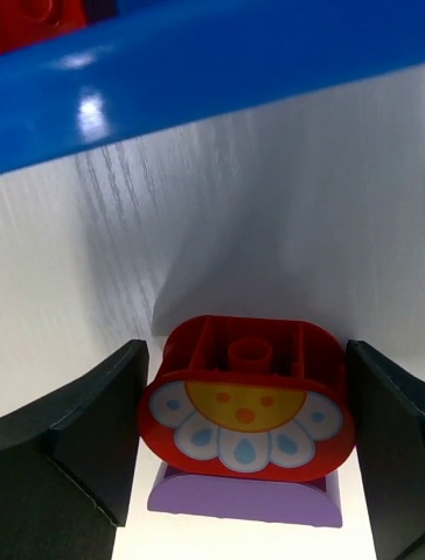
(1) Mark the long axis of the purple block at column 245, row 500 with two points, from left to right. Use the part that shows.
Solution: column 150, row 490 and column 341, row 509
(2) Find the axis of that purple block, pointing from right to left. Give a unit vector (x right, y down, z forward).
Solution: [-0.98, -0.06, 0.16]
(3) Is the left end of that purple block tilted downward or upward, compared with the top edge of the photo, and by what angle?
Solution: 5 degrees upward.
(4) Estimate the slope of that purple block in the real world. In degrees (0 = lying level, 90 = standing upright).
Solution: 1 degree.
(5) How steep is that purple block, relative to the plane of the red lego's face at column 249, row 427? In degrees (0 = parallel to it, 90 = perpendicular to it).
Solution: 0 degrees.
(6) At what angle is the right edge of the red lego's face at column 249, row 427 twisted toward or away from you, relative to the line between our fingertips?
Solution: 6 degrees toward me.
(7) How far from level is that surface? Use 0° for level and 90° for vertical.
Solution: 3 degrees.
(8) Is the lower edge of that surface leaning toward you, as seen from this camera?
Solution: No.
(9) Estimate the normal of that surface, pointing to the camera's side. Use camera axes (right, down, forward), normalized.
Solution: [-0.17, 0.39, -0.90]
